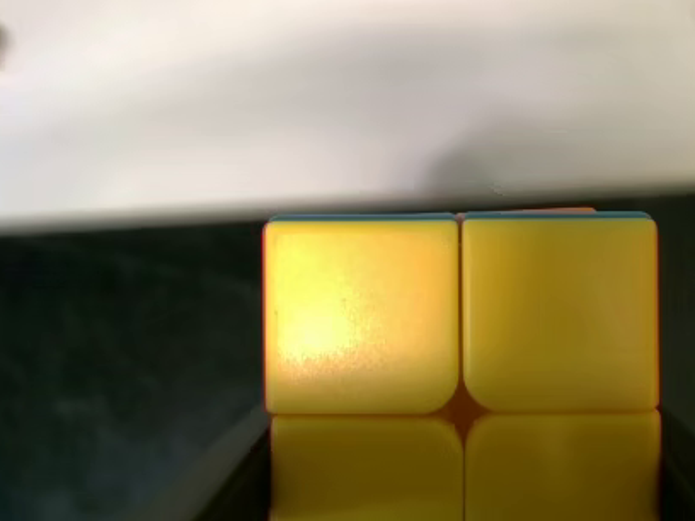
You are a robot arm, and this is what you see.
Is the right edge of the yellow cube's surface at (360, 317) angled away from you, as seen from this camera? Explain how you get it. Normal (right, down, forward): [-0.24, 0.03, -0.97]
Result: no
